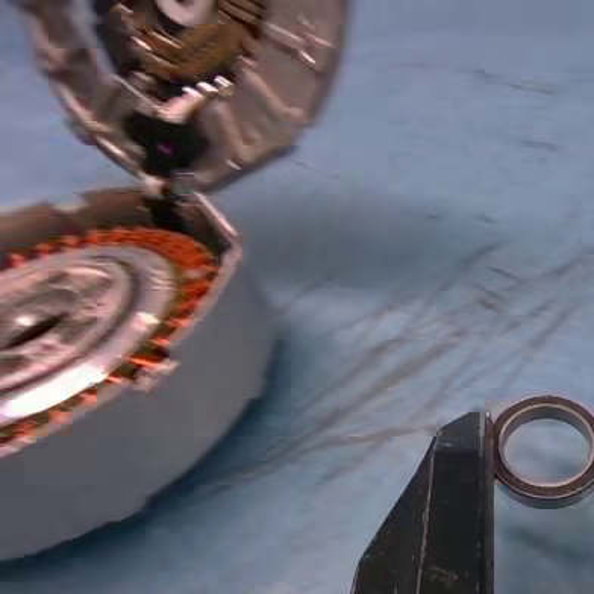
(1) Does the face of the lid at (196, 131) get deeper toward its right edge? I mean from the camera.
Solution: nope
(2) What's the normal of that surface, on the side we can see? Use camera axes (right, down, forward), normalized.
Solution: [-0.54, 0.06, -0.84]
